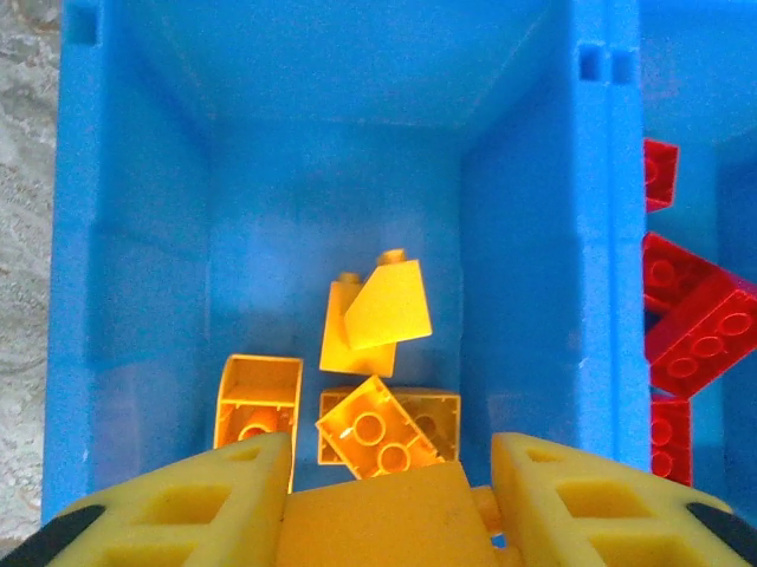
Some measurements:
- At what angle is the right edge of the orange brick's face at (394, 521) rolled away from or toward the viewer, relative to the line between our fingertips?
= 6° toward
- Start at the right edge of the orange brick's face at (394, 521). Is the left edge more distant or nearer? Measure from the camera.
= More distant
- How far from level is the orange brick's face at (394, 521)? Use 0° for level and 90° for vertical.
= 70°
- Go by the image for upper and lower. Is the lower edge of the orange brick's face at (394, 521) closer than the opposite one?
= Yes
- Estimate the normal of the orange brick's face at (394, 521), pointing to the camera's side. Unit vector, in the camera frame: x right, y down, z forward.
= [-0.12, -0.94, -0.31]
